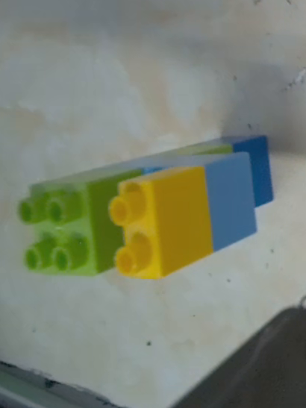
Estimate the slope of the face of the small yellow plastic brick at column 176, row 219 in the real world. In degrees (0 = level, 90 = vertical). 88°.
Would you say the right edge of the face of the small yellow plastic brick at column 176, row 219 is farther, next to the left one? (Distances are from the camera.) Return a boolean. True
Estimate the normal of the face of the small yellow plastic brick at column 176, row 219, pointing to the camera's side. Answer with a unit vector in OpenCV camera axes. (0.55, 0.09, -0.83)
